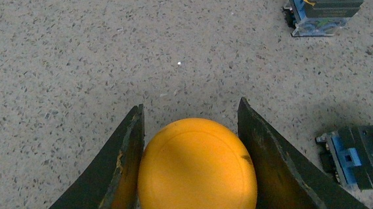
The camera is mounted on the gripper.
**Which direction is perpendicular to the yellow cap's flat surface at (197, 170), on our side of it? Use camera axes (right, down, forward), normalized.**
x=0.00, y=-0.36, z=-0.93

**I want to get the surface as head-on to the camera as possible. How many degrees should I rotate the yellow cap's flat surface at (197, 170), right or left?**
turn it 2 degrees left

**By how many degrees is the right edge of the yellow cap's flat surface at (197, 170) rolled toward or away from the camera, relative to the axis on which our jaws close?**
6 degrees toward the camera

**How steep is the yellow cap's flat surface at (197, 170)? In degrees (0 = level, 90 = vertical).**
5 degrees

